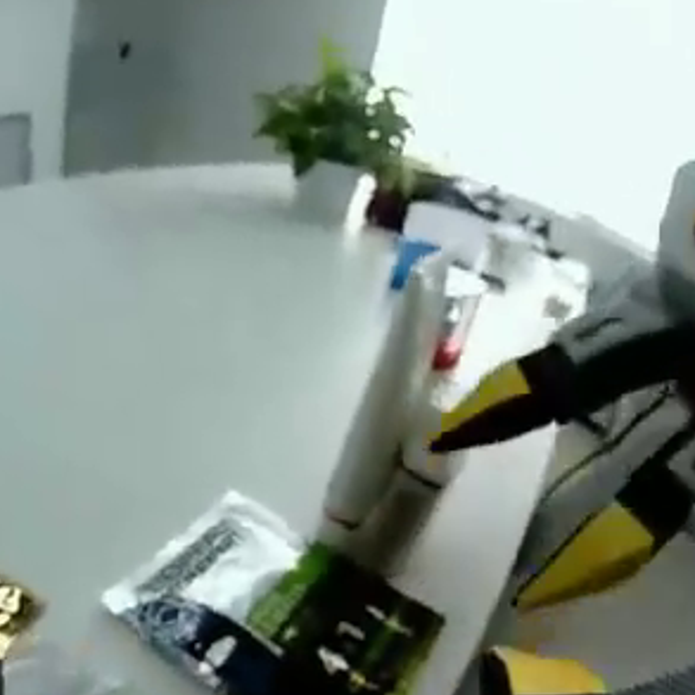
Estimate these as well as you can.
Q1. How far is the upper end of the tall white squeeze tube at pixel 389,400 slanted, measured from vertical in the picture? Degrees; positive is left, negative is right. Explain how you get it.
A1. Ends: upper 438,253; lower 331,545
Result: -20

